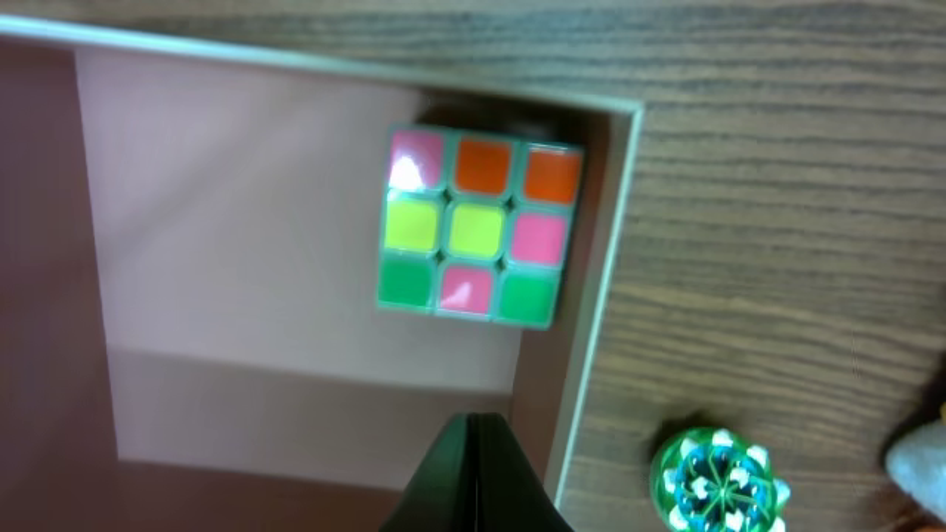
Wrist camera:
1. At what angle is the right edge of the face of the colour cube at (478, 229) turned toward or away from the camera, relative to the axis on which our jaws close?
1 degree toward the camera
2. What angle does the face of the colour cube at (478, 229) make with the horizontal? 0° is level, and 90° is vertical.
1 degree
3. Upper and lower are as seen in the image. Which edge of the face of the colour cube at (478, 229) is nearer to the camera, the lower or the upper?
the upper edge
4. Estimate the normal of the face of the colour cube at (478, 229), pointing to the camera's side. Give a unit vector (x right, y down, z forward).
[-0.01, 0.28, -0.96]
